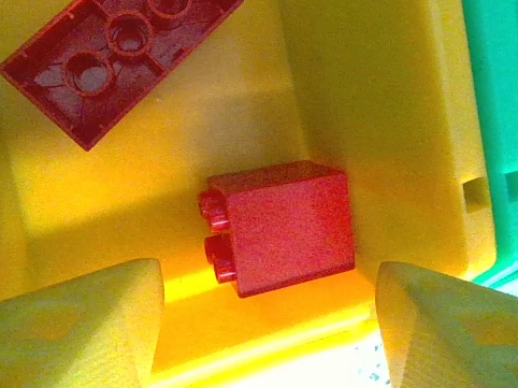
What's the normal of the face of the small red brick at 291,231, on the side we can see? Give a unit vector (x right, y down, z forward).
(0.24, 0.18, -0.95)
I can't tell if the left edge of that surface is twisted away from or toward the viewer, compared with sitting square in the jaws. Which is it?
Toward
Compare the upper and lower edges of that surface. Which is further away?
Lower
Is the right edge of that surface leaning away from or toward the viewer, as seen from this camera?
Away
